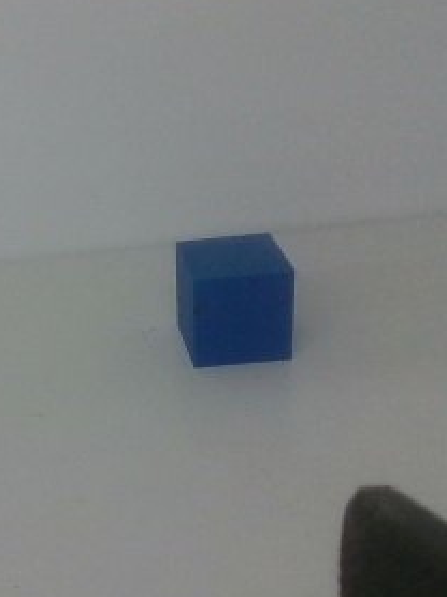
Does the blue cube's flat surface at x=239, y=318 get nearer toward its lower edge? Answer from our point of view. Nope
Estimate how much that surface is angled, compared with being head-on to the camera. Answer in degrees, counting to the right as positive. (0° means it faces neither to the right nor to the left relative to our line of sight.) 12
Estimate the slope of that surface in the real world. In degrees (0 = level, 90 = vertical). 89°
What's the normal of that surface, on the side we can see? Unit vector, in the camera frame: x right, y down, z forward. (0.17, 0.45, -0.88)
